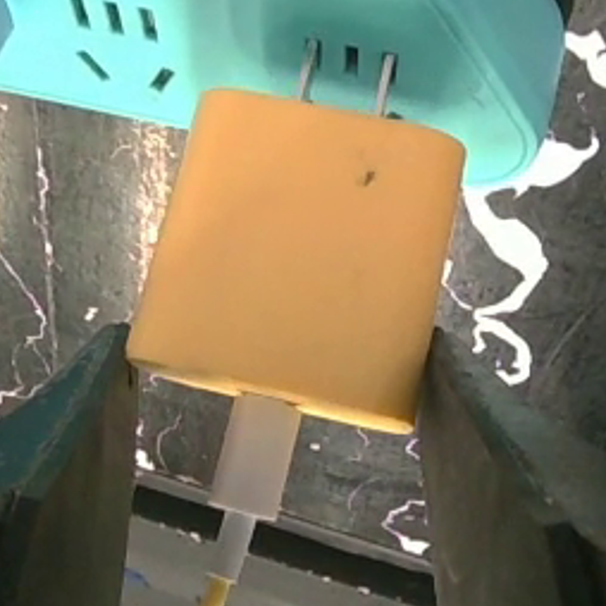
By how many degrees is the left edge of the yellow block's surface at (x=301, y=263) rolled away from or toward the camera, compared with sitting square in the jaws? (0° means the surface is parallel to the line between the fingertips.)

Away from the camera by 3 degrees.

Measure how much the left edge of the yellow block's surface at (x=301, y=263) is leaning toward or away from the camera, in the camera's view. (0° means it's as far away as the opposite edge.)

Away from the camera by 3 degrees.

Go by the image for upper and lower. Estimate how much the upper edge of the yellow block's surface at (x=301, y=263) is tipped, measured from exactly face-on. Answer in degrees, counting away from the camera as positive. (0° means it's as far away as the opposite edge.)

12

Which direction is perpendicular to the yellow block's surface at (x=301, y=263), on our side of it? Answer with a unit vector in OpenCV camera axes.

[-0.04, -0.17, -0.98]

